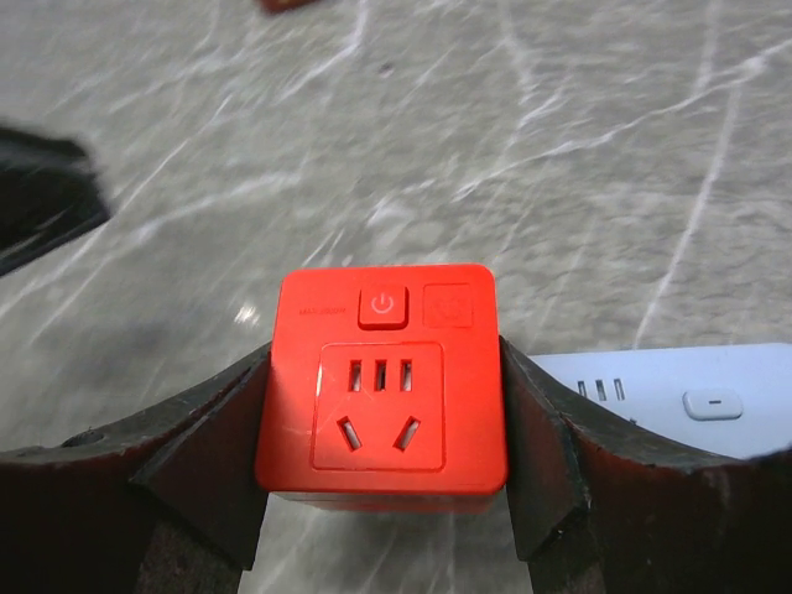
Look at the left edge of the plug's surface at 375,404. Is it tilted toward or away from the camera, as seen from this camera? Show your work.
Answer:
Normal (right, down, forward): (-0.10, -0.55, -0.83)
Result: Away.
